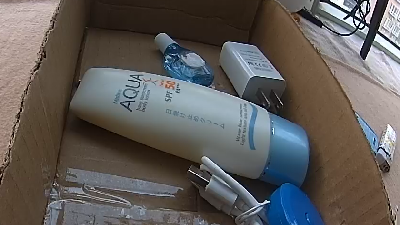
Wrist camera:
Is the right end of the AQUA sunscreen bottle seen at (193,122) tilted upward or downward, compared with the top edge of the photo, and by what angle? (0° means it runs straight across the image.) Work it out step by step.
Ends: right (308,165); left (73,88)
Result: downward by 18 deg
